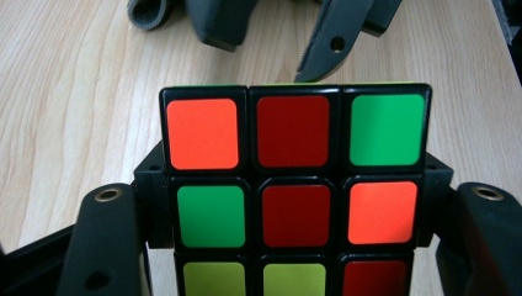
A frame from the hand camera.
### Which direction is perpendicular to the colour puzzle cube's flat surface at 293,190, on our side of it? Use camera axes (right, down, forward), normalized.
(-0.03, 0.21, -0.98)

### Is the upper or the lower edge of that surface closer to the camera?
upper

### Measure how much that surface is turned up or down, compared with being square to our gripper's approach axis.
up by 5°

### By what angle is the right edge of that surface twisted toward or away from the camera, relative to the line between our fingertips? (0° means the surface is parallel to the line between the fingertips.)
toward by 2°

